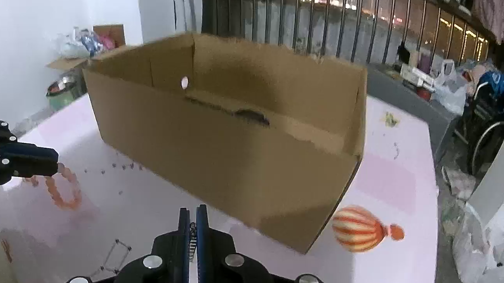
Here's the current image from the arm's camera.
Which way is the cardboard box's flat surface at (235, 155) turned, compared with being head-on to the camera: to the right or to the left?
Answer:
To the left.
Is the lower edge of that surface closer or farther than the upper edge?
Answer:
Farther.
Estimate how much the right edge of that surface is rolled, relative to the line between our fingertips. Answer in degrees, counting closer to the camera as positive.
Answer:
38
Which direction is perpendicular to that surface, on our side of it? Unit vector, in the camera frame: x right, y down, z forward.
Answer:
[-0.45, 0.51, -0.73]
